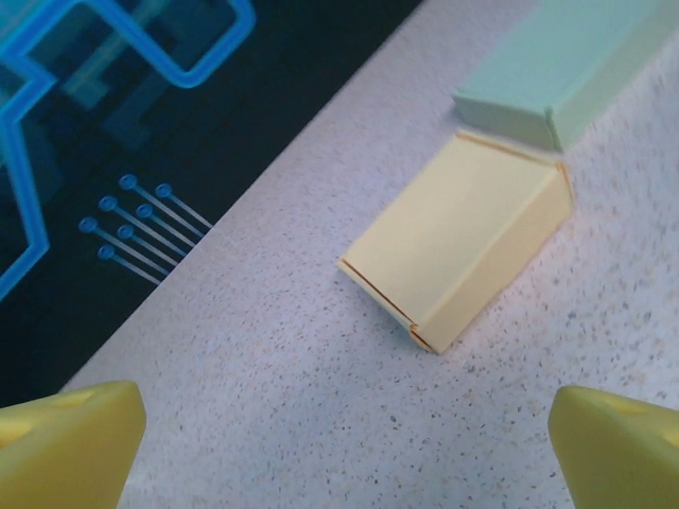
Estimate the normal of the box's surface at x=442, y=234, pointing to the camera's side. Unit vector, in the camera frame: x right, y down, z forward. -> (-0.55, -0.52, -0.65)
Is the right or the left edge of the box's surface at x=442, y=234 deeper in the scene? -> the left edge
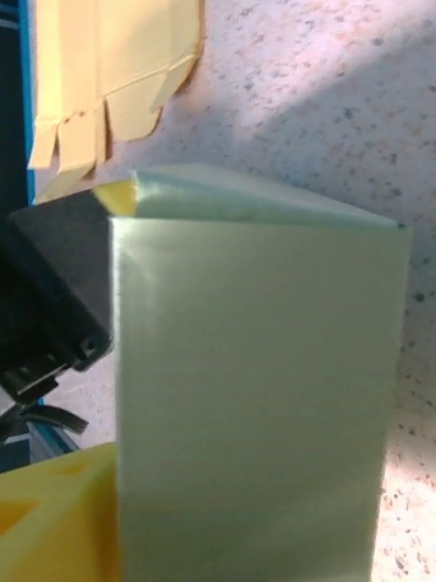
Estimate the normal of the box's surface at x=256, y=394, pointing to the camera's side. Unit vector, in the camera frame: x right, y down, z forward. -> (-0.02, 0.22, -0.97)
